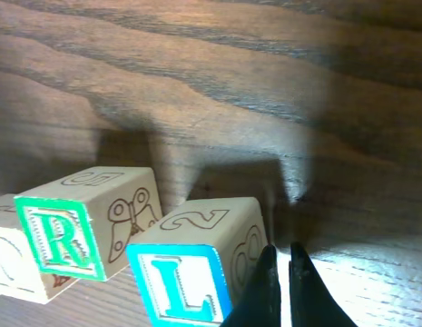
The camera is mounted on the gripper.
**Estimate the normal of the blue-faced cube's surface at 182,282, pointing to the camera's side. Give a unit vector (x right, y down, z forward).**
[-0.43, 0.29, -0.85]

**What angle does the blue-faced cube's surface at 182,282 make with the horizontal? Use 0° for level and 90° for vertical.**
3°

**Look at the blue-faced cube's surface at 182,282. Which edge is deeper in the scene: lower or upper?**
lower

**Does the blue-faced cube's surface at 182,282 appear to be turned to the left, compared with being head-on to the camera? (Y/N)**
Y

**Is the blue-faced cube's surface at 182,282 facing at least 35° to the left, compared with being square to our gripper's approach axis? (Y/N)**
N

